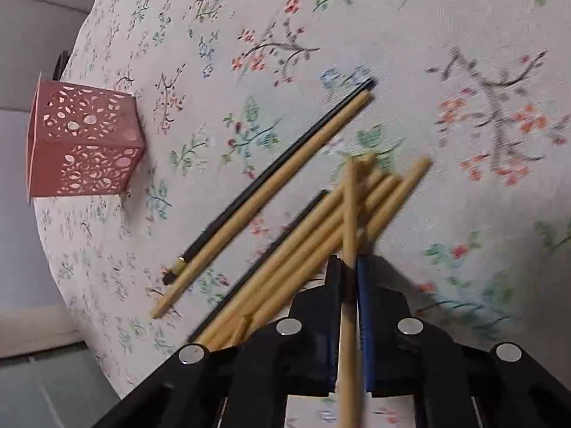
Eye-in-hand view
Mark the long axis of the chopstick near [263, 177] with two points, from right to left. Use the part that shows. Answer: [372, 78] and [163, 283]
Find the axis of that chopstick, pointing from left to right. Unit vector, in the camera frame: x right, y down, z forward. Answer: [0.65, -0.56, -0.51]
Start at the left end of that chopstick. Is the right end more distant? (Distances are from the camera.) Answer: no
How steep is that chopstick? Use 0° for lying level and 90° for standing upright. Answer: 2 degrees
